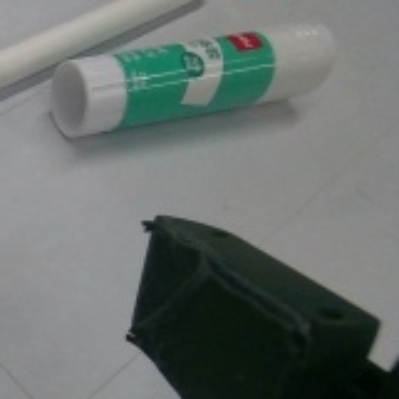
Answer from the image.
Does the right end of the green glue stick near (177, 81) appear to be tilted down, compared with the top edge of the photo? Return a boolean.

false

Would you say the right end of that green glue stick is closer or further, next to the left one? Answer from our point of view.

further

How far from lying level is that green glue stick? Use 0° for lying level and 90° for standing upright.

1°

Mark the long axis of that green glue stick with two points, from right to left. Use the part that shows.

(333, 54) and (52, 102)

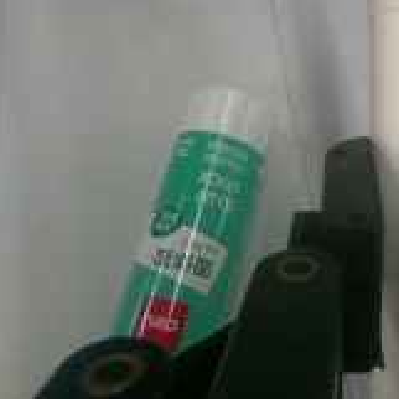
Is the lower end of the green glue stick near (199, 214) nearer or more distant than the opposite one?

nearer

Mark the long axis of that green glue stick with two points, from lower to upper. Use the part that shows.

(162, 349) and (234, 90)

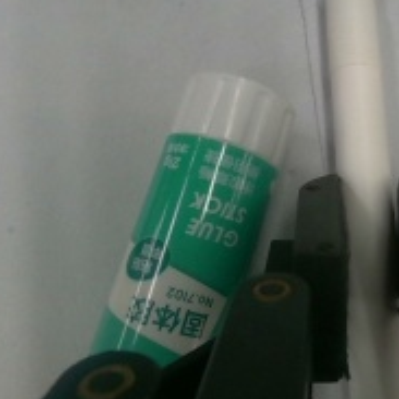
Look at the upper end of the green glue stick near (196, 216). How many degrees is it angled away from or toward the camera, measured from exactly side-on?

8° away

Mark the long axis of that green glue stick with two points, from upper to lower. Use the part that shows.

(244, 78) and (144, 365)

